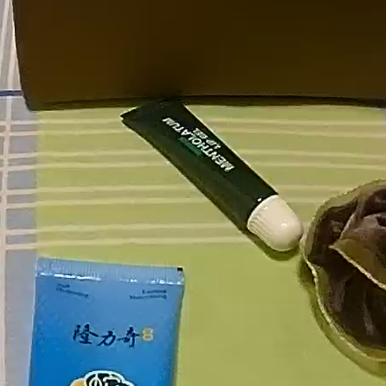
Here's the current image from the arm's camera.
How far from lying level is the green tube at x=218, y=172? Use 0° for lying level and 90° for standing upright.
4°
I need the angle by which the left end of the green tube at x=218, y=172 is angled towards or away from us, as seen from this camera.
Away by 29°
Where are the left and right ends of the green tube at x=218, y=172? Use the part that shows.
x=138, y=97 and x=295, y=251
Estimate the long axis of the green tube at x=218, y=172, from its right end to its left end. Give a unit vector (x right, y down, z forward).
x=-0.61, y=-0.63, z=0.48
